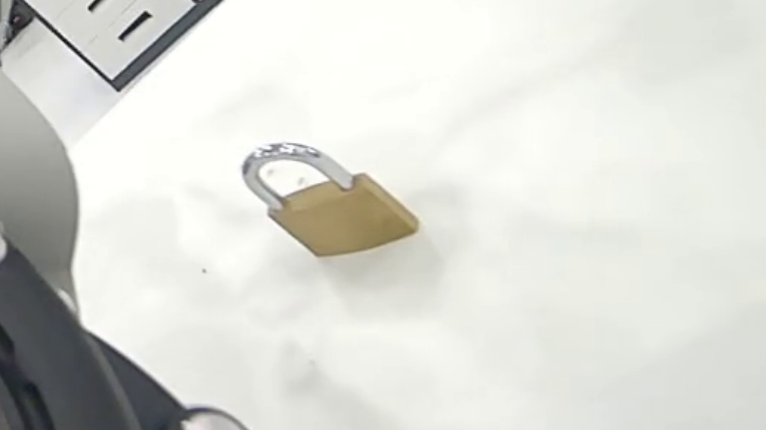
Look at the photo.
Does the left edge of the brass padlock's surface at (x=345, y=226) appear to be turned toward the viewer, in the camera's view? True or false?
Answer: false
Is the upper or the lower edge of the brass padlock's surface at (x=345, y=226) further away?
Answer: lower
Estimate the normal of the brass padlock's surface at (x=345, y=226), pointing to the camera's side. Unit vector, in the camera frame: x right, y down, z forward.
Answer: (-0.12, 0.69, -0.71)
